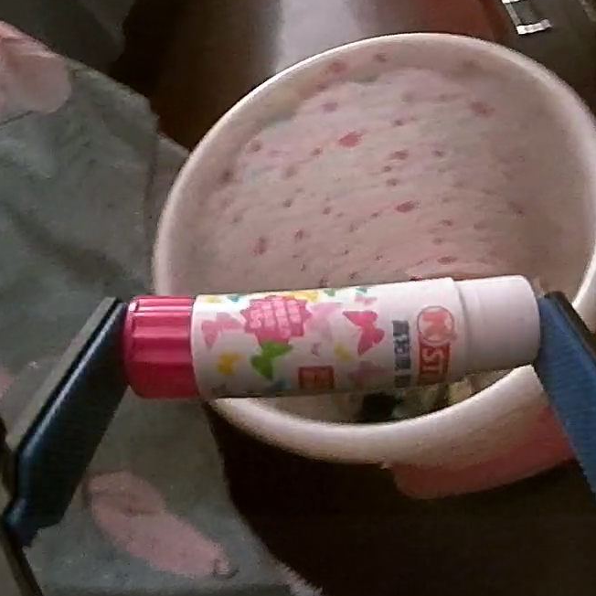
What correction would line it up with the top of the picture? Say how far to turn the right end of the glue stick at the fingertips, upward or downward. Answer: Turn it downward by 5°.
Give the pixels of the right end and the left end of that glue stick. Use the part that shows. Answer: (538,315) and (123,354)
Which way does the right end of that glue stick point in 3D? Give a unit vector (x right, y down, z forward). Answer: [1.00, -0.09, -0.04]
